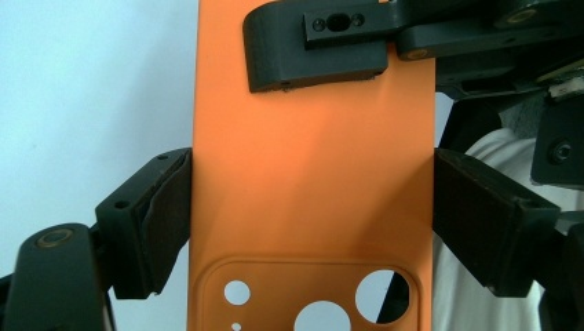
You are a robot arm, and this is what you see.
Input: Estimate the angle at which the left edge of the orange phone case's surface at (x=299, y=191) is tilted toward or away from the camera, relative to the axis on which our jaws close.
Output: away from the camera by 1°
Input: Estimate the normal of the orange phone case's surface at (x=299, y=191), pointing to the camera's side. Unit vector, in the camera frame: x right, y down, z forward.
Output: (-0.01, 0.06, -1.00)
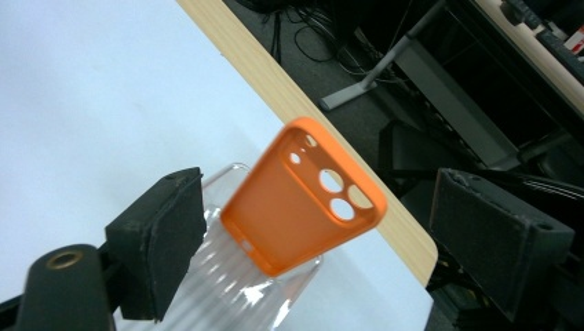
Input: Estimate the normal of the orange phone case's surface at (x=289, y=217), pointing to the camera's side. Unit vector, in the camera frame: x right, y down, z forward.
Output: (-0.56, 0.47, -0.68)
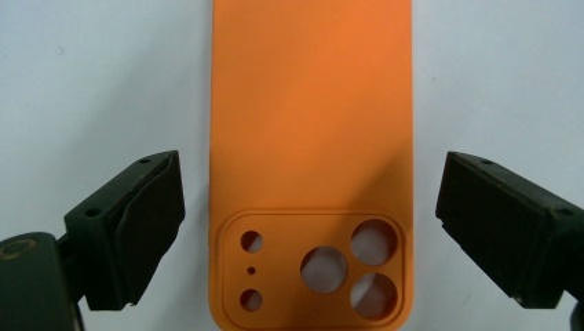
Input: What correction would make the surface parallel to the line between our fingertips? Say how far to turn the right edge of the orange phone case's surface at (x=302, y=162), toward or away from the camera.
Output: turn it toward the camera by 4°
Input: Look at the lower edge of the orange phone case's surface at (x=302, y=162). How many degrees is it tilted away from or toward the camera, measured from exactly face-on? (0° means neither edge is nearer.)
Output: toward the camera by 3°
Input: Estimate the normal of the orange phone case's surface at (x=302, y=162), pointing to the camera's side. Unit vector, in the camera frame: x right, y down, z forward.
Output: (0.06, -0.05, -1.00)
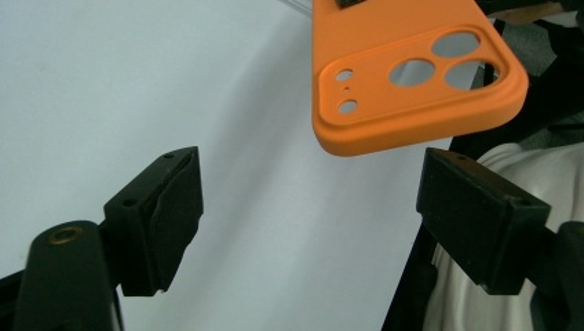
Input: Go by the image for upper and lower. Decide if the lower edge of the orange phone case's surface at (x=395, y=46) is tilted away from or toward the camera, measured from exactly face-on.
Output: toward the camera
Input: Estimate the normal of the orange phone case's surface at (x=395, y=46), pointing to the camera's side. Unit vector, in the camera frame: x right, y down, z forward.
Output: (-0.35, -0.57, -0.74)
